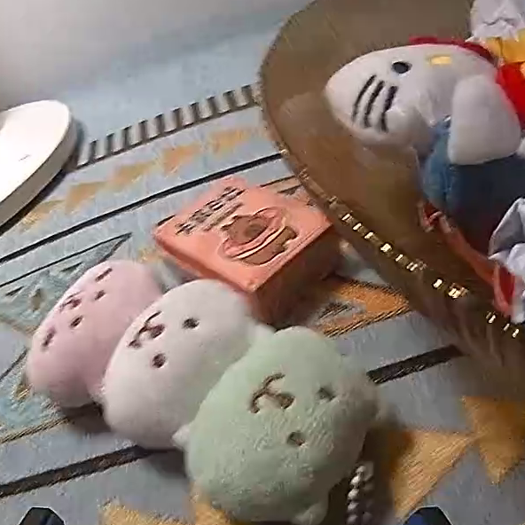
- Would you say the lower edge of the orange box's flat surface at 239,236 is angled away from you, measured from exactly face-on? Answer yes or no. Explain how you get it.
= Normal (right, down, forward): [-0.23, -0.71, -0.66]
Result: No.
